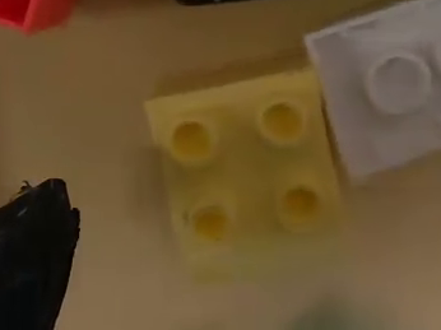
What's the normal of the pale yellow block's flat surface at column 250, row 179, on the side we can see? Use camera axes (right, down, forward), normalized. x=-0.06, y=0.32, z=-0.95
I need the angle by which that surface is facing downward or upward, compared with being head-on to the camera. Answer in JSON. {"direction": "down", "degrees": 20}
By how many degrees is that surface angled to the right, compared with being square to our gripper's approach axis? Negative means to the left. 3
